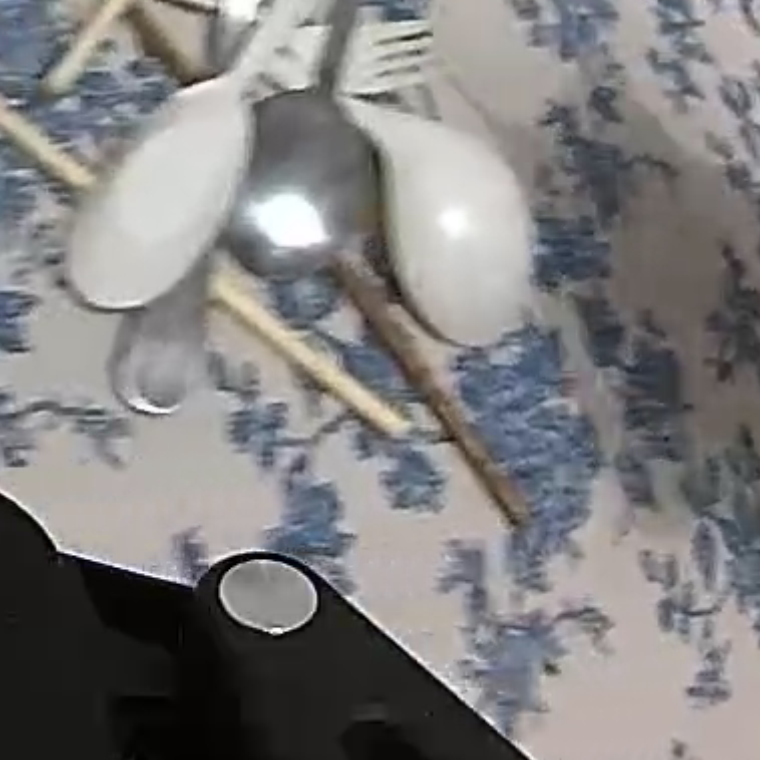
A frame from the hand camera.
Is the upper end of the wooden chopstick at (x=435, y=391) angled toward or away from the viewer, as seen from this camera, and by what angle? toward by 7 degrees
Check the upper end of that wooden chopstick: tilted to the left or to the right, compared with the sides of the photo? left
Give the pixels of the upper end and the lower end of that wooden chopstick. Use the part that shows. (x=342, y=256) and (x=523, y=528)
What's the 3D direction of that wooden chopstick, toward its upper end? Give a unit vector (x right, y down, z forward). [-0.59, -0.81, -0.08]
